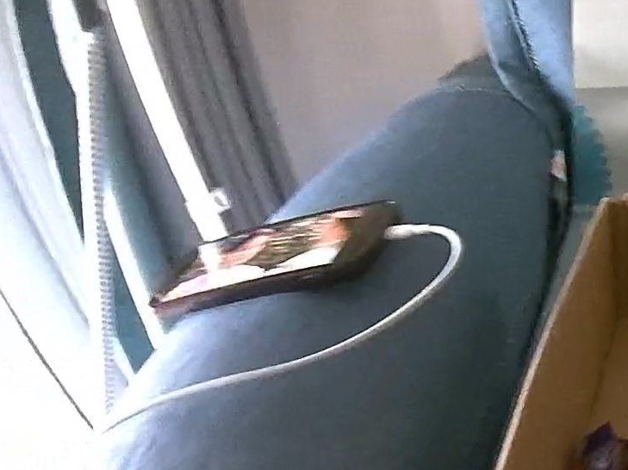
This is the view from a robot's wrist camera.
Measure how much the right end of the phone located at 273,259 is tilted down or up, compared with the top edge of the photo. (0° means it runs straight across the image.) up by 18 deg
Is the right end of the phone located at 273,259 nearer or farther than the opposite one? nearer
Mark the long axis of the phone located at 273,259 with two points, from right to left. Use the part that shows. 399,224 and 151,304
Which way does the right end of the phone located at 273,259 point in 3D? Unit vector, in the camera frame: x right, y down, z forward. (0.92, -0.22, -0.33)
